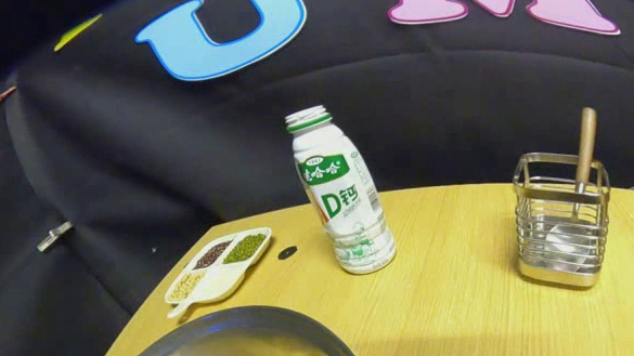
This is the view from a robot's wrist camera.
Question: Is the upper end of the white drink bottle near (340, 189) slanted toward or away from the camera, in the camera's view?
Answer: Toward.

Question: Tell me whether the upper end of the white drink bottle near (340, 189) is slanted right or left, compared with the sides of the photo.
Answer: Left.

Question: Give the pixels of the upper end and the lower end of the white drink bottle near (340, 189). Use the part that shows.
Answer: (303, 110) and (376, 271)

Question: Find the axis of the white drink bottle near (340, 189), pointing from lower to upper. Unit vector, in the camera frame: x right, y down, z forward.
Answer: [-0.38, -0.91, -0.19]

